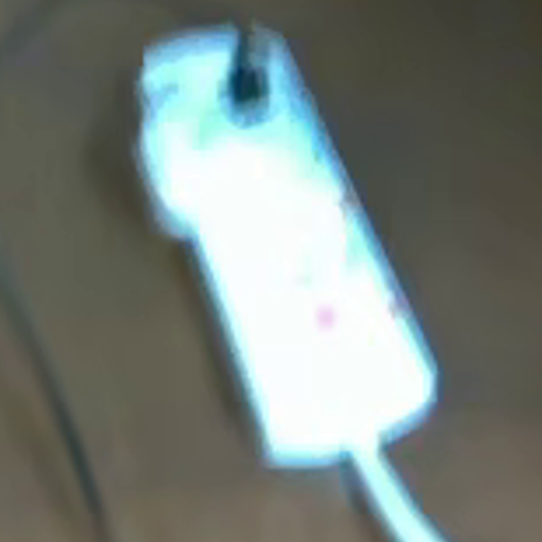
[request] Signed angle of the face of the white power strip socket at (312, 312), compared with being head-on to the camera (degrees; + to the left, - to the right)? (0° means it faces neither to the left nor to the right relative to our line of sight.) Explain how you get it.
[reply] Normal (right, down, forward): x=0.04, y=-0.53, z=-0.84
Result: -4
